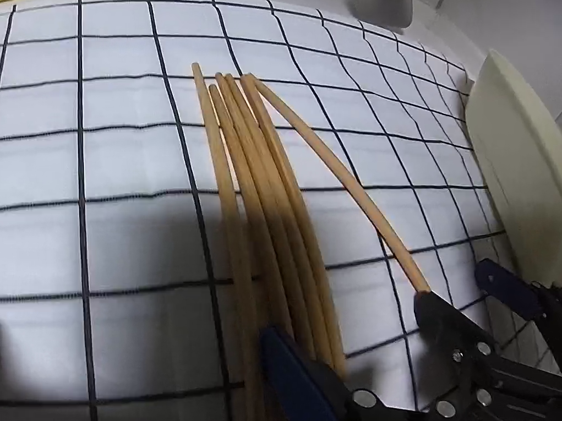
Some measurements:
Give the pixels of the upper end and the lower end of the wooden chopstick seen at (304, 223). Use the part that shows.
(243, 77) and (341, 377)
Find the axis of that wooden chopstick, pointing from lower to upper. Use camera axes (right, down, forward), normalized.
(-0.29, -0.87, 0.40)
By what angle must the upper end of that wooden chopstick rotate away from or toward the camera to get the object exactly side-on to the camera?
Turn it toward the camera by 25°
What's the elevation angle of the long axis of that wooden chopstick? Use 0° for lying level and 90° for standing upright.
0°
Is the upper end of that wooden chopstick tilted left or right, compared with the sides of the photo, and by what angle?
Left by 18°
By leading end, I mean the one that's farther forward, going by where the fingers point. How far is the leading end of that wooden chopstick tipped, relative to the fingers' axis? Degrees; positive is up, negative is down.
48
